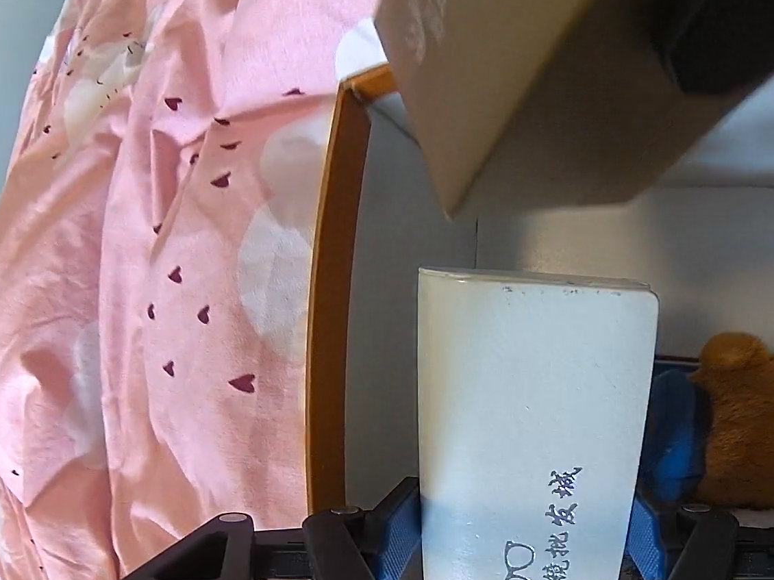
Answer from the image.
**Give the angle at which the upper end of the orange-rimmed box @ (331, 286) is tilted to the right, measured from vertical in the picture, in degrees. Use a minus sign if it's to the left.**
4

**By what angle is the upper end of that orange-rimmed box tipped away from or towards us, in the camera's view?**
8° away from us

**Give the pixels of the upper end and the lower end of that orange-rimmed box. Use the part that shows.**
(360, 62) and (328, 514)

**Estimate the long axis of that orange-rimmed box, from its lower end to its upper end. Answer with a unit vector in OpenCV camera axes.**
x=0.05, y=-0.99, z=0.12

